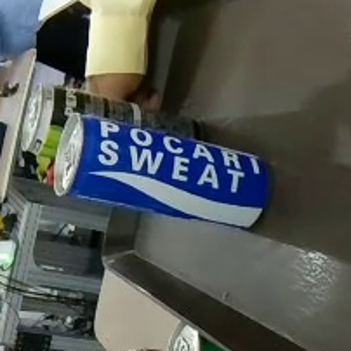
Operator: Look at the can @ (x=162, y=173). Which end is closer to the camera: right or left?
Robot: Left
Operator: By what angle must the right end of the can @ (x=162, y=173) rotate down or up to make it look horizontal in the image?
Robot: Turn it 14 degrees up
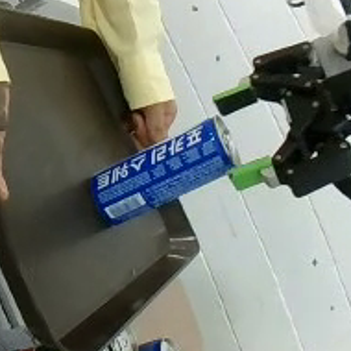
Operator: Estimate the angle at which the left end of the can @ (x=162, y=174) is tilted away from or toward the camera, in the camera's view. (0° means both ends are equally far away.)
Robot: 16 degrees away
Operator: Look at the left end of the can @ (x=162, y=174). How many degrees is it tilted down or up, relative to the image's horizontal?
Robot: 24 degrees down
